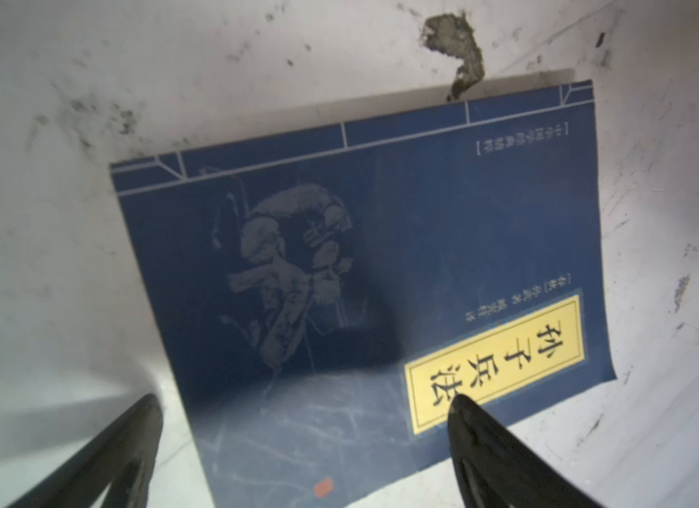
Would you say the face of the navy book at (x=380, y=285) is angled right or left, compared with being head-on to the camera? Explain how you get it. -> Normal (right, down, forward): [0.41, 0.17, -0.90]
Result: right
